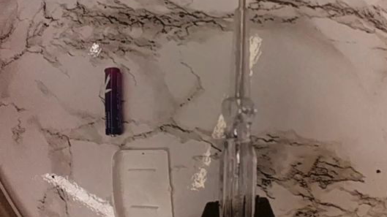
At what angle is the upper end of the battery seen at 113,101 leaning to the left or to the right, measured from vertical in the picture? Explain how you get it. Ends: upper 113,67; lower 114,136
Result: 1° left.
